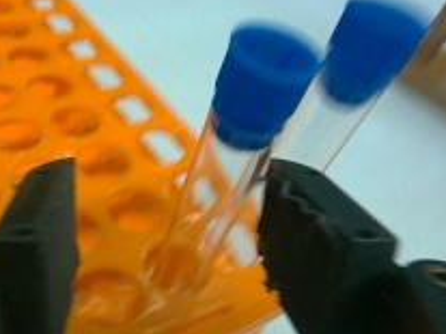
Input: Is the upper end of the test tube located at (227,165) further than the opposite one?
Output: No.
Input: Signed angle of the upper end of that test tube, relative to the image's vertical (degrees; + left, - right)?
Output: -24
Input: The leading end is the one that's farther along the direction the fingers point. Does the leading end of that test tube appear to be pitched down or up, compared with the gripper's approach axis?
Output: Down.
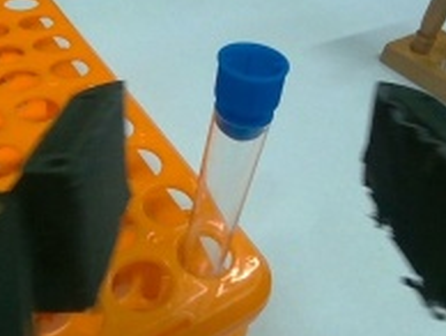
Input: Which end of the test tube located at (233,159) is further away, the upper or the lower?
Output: The lower end.
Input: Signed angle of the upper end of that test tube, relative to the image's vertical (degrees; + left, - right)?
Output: -16
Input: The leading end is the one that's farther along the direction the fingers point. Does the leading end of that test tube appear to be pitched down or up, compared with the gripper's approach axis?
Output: Down.
